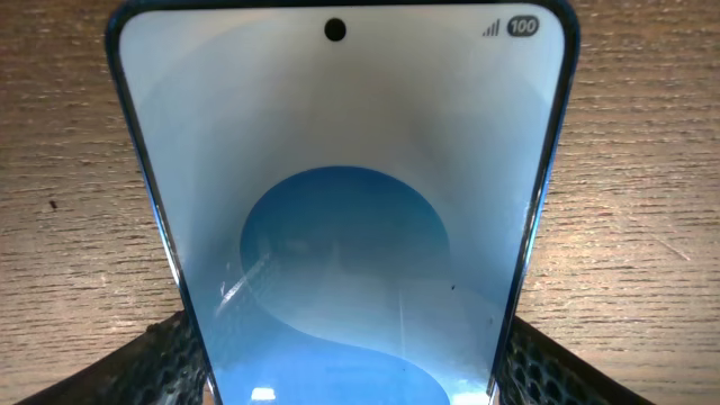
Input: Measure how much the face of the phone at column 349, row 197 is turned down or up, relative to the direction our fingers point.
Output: Down by 1°.
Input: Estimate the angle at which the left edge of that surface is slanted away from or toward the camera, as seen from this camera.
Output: Away by 4°.
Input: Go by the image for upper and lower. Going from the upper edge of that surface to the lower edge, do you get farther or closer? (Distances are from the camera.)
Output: Farther.
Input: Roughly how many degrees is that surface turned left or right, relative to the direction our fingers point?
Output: Left by 1°.
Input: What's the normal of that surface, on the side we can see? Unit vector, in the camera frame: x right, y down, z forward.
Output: (-0.03, 0.45, -0.89)
